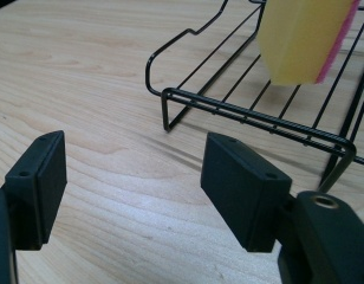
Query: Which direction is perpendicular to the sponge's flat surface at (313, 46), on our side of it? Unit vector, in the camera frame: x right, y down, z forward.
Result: (-0.04, 0.73, -0.69)
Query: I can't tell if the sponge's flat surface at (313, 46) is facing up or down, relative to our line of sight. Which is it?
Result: down
